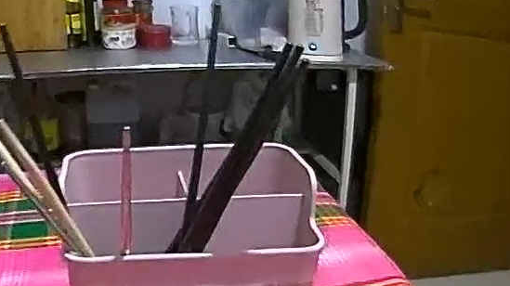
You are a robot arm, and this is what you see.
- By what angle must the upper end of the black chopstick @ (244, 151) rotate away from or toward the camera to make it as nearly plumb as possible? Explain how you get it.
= Ends: upper (301, 47); lower (184, 255)
Axis, lower to upper (right, down, forward): [0.48, -0.82, -0.32]
Up: [0.04, -0.95, -0.31]
Result: turn it 3 degrees away from the camera
